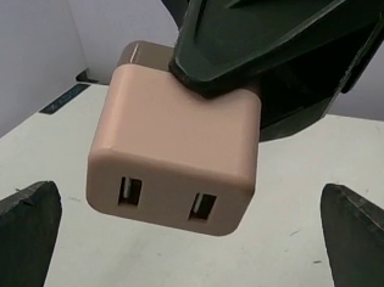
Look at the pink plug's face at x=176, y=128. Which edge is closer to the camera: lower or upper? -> The lower edge
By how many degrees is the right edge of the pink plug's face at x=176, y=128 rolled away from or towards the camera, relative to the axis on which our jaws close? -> Away from the camera by 12 degrees
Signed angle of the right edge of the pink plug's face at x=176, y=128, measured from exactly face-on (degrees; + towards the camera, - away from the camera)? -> -10
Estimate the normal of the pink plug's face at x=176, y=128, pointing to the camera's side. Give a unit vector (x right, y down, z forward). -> (0.17, -0.55, -0.82)
